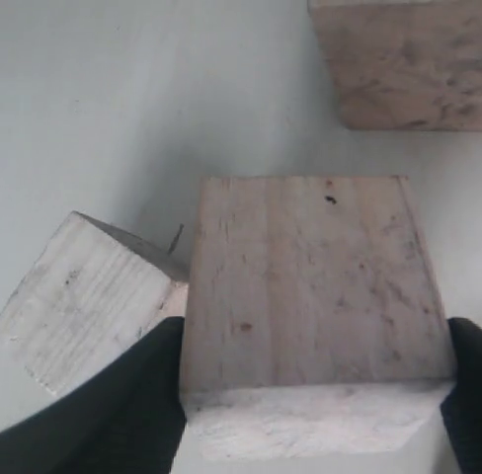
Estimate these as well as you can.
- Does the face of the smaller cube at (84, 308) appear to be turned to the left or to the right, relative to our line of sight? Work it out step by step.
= Normal (right, down, forward): [-0.33, -0.17, -0.93]
Result: To the left
